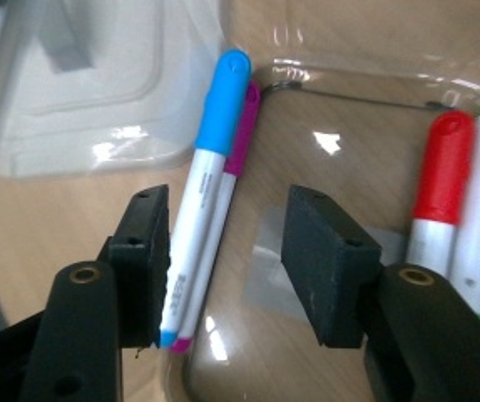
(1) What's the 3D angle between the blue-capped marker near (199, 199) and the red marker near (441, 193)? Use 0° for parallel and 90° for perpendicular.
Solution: 5 deg
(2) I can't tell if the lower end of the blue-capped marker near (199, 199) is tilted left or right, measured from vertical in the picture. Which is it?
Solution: left
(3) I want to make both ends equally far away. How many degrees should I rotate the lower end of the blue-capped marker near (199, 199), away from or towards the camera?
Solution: turn it towards the camera by 2 deg
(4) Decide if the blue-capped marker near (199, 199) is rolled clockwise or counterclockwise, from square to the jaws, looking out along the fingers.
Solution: clockwise
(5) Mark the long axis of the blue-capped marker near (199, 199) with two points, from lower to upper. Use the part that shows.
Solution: (163, 348) and (236, 50)
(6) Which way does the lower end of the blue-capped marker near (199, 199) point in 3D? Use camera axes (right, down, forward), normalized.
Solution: [-0.24, 0.97, 0.01]
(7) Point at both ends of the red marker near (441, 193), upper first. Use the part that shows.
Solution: (456, 111) and (426, 271)
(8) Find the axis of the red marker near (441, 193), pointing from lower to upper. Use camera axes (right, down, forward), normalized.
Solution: [0.22, -0.97, 0.08]
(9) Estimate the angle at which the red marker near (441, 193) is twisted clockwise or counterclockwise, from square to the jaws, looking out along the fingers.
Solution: clockwise by 14 deg
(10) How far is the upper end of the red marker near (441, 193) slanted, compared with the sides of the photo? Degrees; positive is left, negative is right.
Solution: -11
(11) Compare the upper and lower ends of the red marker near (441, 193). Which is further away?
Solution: upper
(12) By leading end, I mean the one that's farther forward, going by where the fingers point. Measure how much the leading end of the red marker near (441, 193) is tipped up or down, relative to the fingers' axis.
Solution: up by 69 deg
